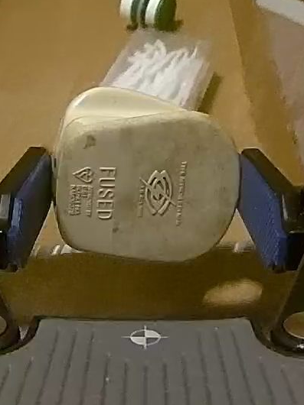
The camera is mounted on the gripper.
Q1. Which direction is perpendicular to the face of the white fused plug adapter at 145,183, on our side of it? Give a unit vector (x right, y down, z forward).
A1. (0.05, 0.30, -0.95)

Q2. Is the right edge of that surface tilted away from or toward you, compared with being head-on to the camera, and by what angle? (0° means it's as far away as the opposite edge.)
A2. 3 degrees away

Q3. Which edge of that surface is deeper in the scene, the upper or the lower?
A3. lower

